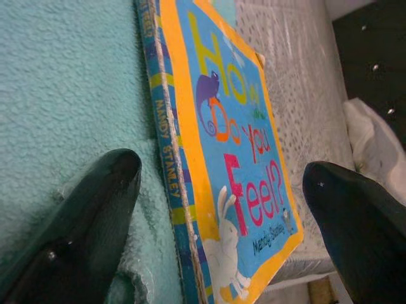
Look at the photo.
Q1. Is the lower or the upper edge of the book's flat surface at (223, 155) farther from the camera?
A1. Upper.

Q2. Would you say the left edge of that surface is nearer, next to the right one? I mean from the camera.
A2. Yes.

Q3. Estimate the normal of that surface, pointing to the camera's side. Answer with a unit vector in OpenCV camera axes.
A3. [0.85, -0.23, -0.48]

